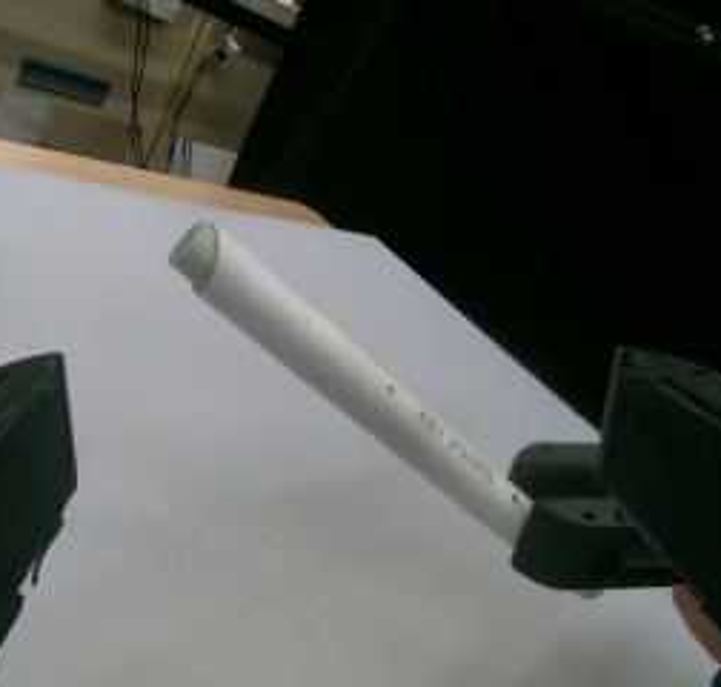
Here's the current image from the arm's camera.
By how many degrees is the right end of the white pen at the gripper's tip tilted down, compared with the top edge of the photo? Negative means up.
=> 40
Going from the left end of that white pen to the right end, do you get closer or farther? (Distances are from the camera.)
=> Farther.
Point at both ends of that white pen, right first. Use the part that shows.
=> (527, 529) and (181, 238)
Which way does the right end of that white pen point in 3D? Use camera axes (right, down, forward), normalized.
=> (0.66, 0.59, 0.47)
